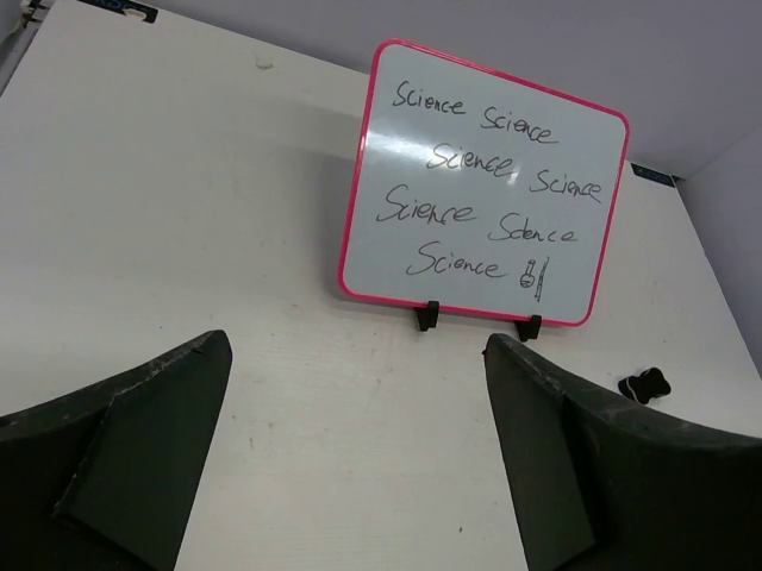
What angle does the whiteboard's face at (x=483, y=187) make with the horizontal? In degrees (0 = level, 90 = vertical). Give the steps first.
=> Normal (right, down, forward): (0.32, 0.14, -0.94)
Up: (0.36, -0.46, -0.81)
Result: 35 degrees
